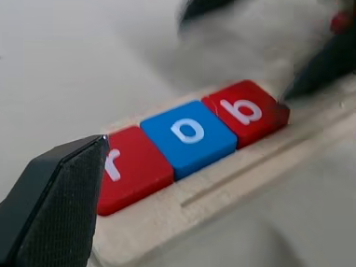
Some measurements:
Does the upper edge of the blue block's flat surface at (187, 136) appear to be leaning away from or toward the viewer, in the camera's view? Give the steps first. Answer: Normal (right, down, forward): x=0.02, y=-0.70, z=-0.71
Result: Away.
